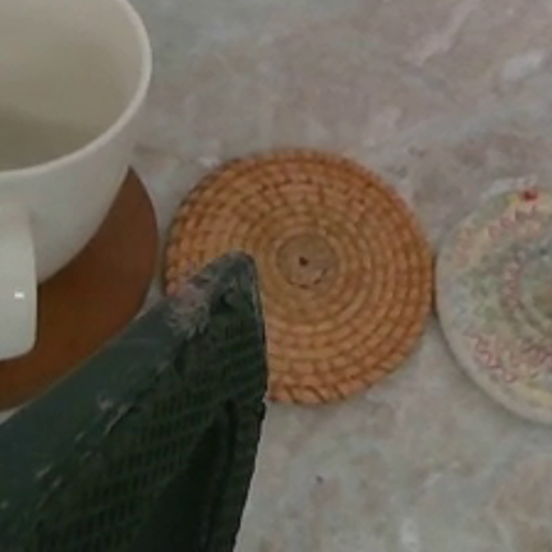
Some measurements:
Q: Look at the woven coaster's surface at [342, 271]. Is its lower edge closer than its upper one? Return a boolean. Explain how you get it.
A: Normal (right, down, forward): x=0.19, y=-0.44, z=-0.88
Result: true
